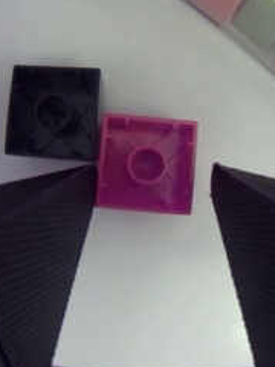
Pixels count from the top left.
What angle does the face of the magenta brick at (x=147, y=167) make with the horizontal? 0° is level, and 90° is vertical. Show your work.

Normal (right, down, forward): [-0.05, 0.06, -1.00]
Up: [0.02, 0.03, -1.00]
Result: 4 degrees

